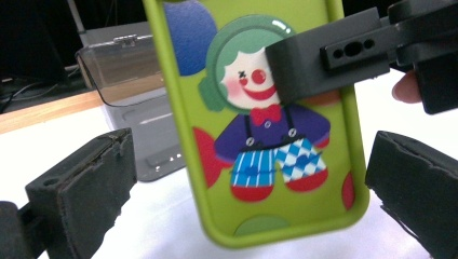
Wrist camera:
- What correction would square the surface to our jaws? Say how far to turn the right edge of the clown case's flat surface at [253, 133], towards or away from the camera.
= 0°
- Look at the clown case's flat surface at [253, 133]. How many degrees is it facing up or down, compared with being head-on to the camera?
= 6° down
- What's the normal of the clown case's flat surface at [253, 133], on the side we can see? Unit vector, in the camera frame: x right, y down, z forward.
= [0.00, 0.09, -1.00]
